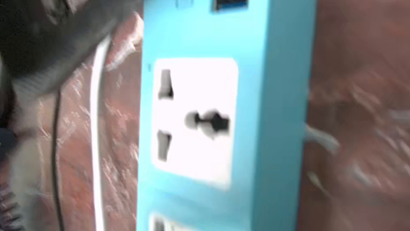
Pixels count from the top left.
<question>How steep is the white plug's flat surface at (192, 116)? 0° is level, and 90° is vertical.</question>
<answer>3°</answer>
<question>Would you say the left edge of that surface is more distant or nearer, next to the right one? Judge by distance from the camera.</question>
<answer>more distant</answer>
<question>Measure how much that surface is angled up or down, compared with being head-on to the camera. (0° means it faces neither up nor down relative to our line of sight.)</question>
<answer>1° down</answer>
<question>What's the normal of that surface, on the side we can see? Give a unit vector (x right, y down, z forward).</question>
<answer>x=-0.60, y=0.02, z=-0.80</answer>
